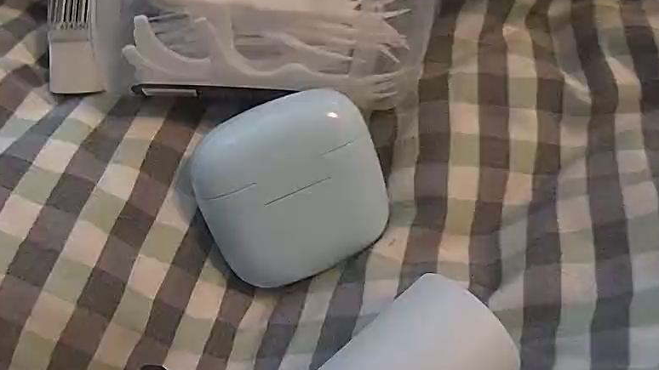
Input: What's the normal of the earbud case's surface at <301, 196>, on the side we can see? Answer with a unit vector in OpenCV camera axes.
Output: (0.19, 0.04, -0.98)
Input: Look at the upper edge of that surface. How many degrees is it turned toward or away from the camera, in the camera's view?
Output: Toward the camera by 4°.
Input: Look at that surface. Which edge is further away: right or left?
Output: The right edge.
